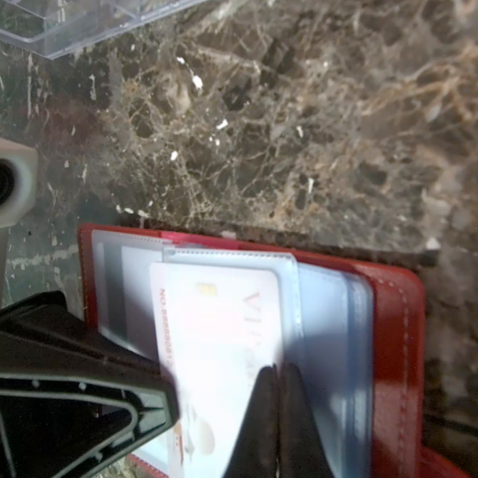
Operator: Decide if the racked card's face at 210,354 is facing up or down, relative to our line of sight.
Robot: Down
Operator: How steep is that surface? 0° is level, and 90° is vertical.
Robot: 6 deg
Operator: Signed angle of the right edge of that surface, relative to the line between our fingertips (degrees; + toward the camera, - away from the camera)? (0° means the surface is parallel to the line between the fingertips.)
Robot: 31
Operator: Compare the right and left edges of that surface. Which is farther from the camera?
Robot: Left
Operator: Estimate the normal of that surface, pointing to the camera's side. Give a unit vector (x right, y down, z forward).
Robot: [-0.60, 0.22, -0.77]
